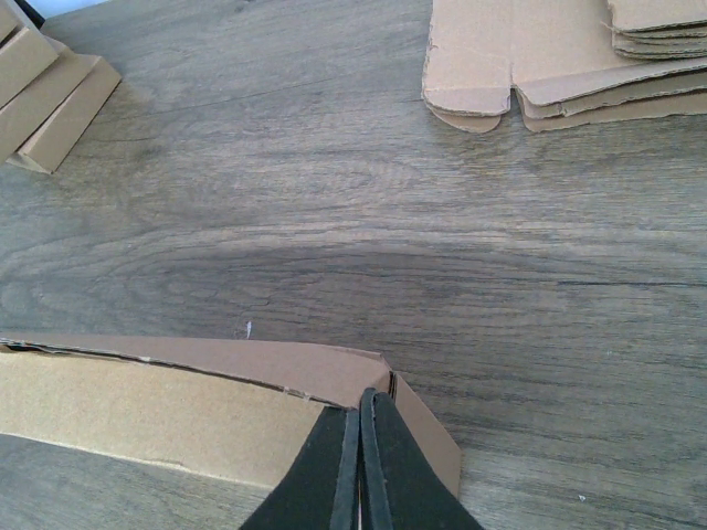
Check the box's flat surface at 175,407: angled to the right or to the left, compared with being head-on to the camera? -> to the left
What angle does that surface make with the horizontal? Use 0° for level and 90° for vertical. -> 7 degrees
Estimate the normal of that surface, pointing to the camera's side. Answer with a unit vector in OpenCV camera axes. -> x=-0.34, y=-0.30, z=-0.89
